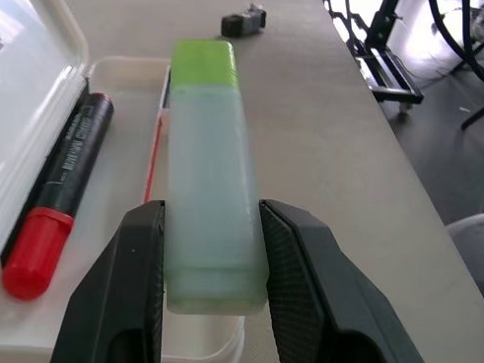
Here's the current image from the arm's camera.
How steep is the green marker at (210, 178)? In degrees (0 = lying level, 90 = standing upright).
6°
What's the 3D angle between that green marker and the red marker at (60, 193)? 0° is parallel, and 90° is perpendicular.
6°
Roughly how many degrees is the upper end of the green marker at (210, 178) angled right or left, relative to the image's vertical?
3° left
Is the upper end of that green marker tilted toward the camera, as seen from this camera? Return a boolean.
False
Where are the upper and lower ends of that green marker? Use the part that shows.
(202, 38) and (218, 315)
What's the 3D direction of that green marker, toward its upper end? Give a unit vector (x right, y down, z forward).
[-0.10, -0.75, 0.66]
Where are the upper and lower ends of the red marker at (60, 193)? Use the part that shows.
(101, 93) and (18, 298)
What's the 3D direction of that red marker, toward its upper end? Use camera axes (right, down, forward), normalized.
[-0.03, -0.69, 0.72]
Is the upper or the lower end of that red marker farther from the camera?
Upper
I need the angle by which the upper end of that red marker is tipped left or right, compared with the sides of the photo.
22° right
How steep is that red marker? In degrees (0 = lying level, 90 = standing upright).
1°
